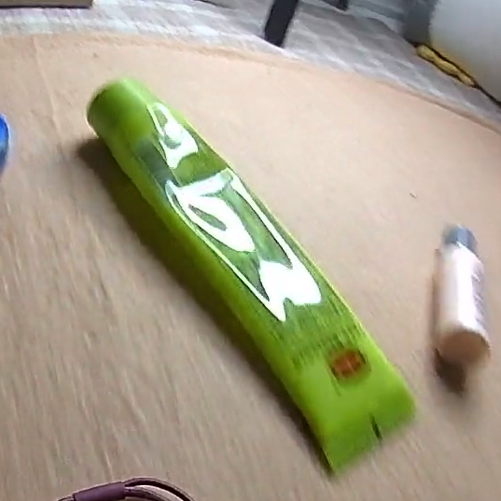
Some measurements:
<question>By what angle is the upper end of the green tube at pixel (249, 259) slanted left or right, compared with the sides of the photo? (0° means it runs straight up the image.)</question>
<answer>39° left</answer>
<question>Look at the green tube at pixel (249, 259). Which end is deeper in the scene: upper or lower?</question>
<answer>upper</answer>
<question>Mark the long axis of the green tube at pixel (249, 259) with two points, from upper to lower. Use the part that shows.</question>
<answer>(96, 92) and (379, 446)</answer>
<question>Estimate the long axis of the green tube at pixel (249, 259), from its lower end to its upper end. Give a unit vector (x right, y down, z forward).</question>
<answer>(-0.59, -0.74, 0.31)</answer>
